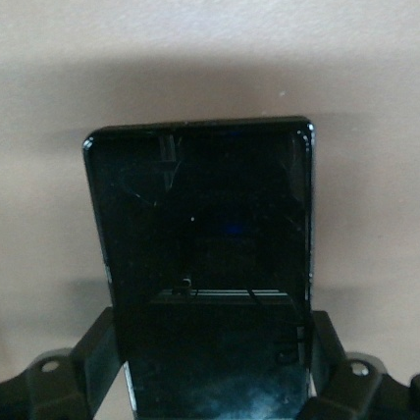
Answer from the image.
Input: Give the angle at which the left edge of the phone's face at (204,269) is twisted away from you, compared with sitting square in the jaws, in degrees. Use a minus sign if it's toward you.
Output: 2
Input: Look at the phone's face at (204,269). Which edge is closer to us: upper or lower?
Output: Upper.
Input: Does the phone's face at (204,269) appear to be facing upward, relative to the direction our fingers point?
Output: No.
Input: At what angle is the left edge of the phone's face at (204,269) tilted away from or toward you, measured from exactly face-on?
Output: 8° away.
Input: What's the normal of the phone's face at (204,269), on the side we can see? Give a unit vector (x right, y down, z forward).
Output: x=-0.11, y=0.34, z=-0.93
